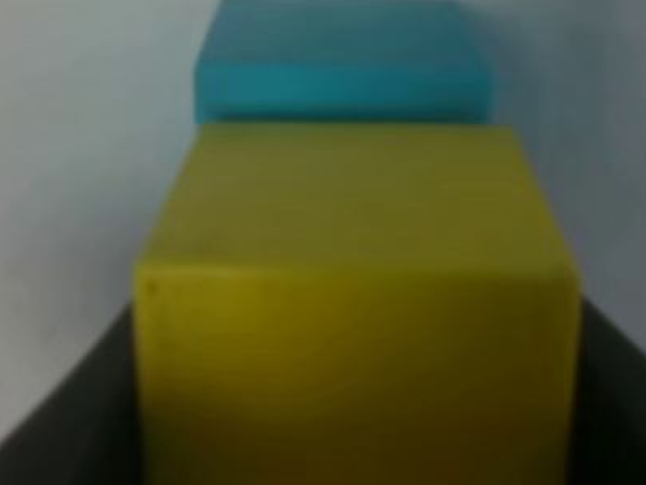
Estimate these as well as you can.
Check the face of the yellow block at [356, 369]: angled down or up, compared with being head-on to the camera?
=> down
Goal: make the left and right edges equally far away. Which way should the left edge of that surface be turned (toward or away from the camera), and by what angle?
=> turn it 2 deg away from the camera
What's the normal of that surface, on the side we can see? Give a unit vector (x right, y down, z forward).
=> x=-0.01, y=0.35, z=-0.94
